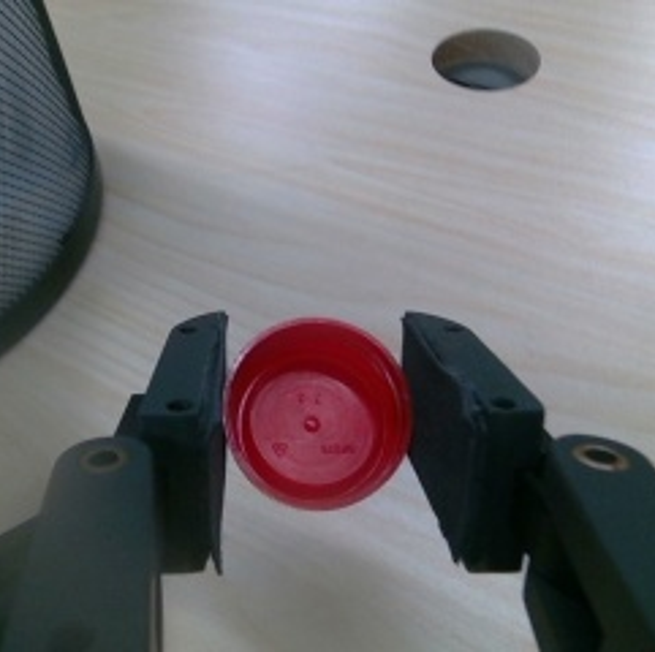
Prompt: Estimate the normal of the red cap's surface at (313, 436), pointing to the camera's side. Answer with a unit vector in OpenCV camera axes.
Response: x=0.07, y=-0.29, z=-0.96

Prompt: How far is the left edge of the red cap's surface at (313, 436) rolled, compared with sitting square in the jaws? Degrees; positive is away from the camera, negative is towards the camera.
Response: 2

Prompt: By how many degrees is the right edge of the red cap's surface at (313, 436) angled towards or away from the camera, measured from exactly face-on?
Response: 3° away.

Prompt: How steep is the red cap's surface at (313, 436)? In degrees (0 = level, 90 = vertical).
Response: 17°.

